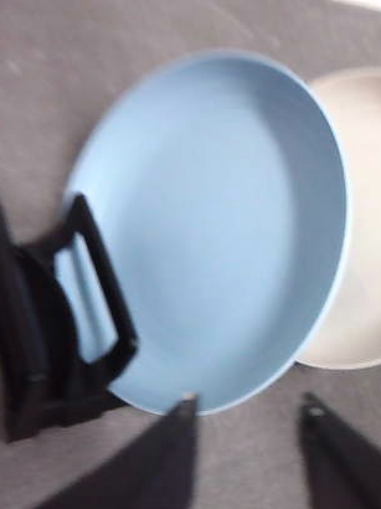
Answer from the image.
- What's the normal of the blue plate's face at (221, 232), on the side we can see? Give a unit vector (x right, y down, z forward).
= x=-0.59, y=-0.17, z=-0.79
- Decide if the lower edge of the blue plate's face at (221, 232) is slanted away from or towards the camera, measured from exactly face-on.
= towards the camera
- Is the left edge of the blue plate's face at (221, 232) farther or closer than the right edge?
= farther
